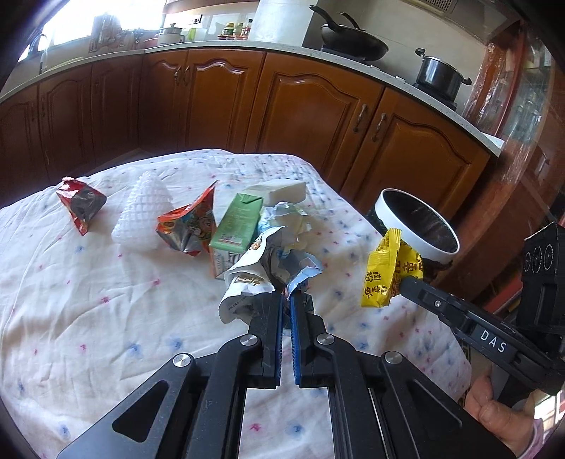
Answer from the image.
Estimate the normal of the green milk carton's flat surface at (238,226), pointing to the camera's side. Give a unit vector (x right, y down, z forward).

[0.13, -0.75, -0.64]

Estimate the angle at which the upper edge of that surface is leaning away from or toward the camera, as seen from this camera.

50 degrees away

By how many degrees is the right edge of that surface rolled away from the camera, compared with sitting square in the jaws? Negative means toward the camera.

7

